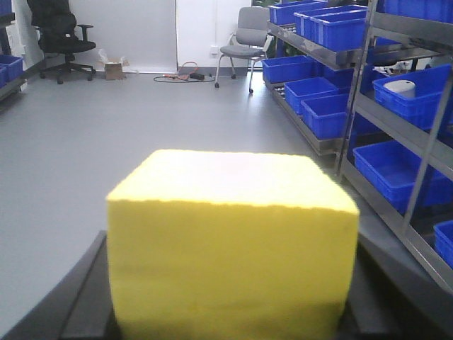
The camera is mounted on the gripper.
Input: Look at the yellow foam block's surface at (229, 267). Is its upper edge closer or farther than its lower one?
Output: Closer
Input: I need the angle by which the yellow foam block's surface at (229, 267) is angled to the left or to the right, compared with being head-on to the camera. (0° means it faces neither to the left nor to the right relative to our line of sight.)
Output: 2° right
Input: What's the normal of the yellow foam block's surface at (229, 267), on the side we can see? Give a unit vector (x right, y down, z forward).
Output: (0.02, 0.34, -0.94)
